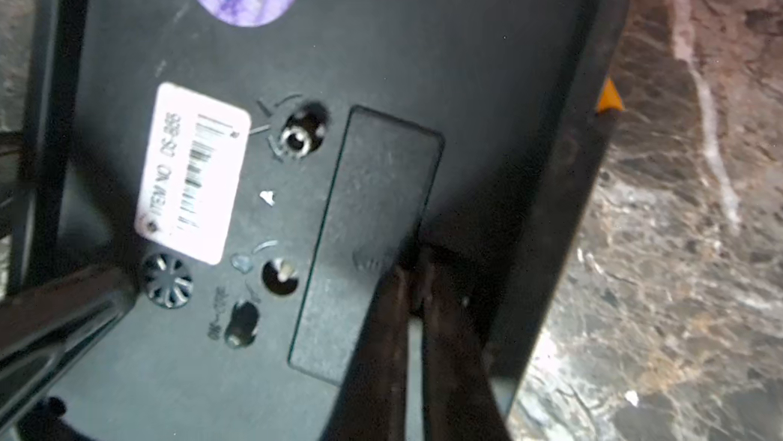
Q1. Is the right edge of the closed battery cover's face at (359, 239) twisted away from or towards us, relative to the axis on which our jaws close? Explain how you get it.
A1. Normal (right, down, forward): (-0.19, 0.51, -0.84)
Line between the fingertips: (1.00, 0.02, -0.04)
Result: Towards us

